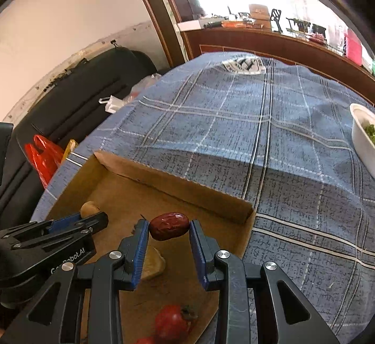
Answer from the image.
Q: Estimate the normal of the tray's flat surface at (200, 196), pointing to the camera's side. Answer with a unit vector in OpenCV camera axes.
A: (-0.49, 0.67, -0.56)
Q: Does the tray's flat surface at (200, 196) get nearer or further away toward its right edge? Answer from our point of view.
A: Nearer
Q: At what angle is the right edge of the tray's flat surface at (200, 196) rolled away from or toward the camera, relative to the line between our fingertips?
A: 33° toward the camera
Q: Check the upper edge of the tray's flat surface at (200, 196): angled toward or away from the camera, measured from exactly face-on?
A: Toward the camera
